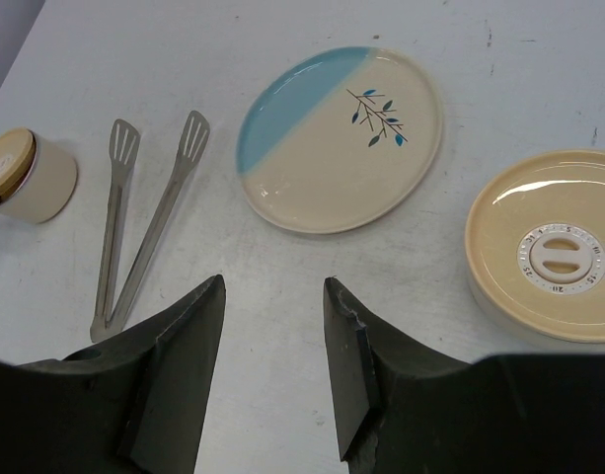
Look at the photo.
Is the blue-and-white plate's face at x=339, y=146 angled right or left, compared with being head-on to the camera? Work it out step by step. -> Normal (right, down, forward): (-0.36, -0.32, -0.88)
Result: left
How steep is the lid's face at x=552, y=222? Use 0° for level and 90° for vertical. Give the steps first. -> Normal (right, down, forward): (-0.35, -0.35, -0.87)
Up: (-0.36, -0.33, -0.87)
Result: 1°
